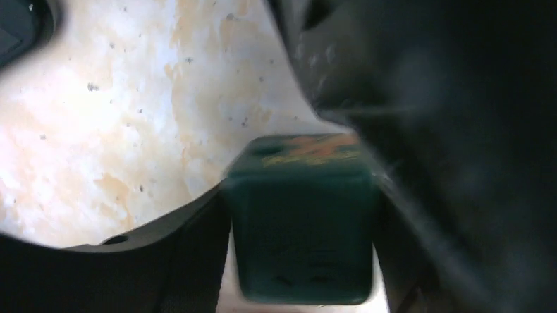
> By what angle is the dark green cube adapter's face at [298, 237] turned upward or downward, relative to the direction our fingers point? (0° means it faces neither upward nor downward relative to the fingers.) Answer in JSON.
{"direction": "up", "degrees": 36}
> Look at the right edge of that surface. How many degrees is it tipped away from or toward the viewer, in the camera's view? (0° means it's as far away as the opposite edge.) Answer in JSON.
{"direction": "toward", "degrees": 6}
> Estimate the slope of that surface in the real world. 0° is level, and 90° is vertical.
2°
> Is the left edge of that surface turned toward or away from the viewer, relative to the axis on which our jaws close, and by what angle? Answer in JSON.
{"direction": "away", "degrees": 4}
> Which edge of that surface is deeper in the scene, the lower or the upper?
lower
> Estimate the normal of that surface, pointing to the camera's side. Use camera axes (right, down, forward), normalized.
[-0.15, 0.28, -0.95]
